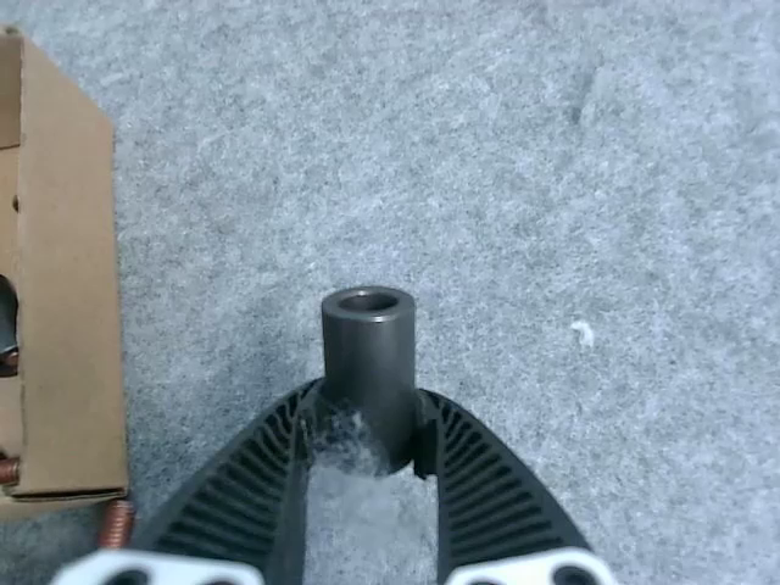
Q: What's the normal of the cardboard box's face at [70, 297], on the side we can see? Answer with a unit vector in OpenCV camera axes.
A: [0.98, -0.20, -0.07]
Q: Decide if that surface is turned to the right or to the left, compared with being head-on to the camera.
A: Right.
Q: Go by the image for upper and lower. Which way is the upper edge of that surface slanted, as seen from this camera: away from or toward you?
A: Away.
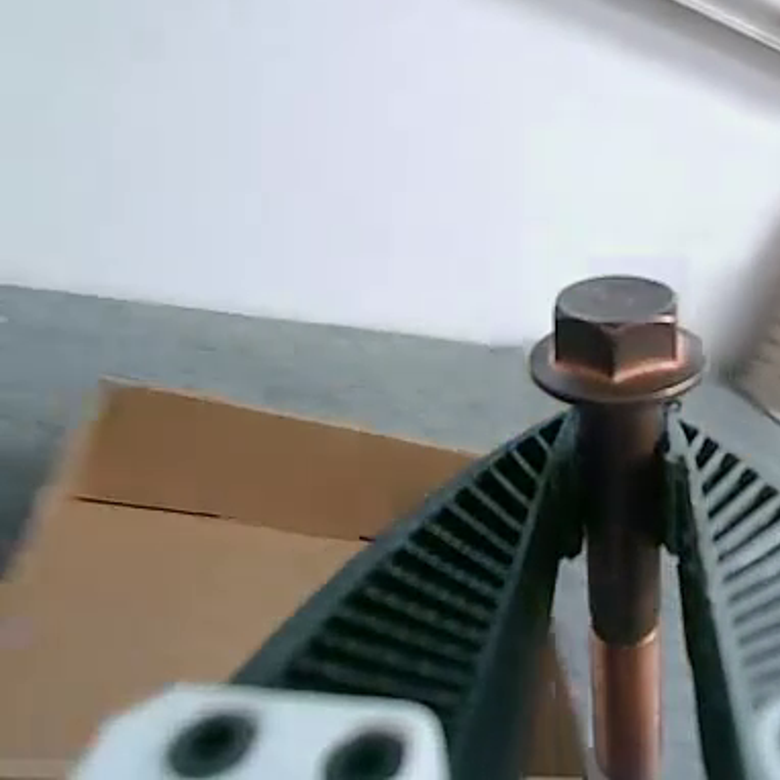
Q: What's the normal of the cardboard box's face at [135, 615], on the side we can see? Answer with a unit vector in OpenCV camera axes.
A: [0.32, -0.81, -0.50]
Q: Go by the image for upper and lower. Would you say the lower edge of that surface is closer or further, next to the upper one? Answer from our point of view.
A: Closer.
